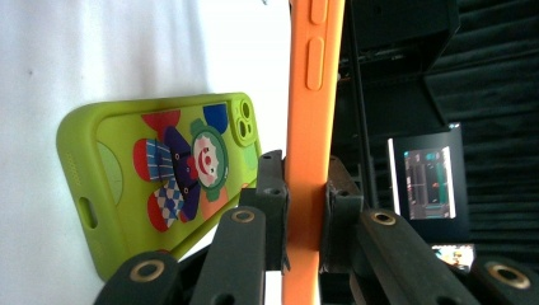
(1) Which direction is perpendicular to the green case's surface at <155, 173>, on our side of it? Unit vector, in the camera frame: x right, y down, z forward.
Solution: x=0.94, y=-0.11, z=-0.34
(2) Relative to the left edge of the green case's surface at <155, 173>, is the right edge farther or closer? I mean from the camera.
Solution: Farther
